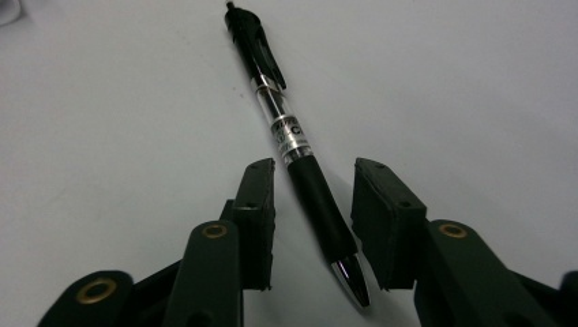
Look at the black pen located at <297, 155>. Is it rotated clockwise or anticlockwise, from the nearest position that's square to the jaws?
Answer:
Anticlockwise
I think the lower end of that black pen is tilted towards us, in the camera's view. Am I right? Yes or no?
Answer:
Yes
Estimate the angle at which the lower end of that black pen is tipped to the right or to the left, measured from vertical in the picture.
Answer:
Right by 23 degrees
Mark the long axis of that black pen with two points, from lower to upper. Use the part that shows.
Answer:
<362, 307> and <232, 0>
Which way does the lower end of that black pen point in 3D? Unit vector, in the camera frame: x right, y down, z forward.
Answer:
[0.35, 0.87, -0.34]
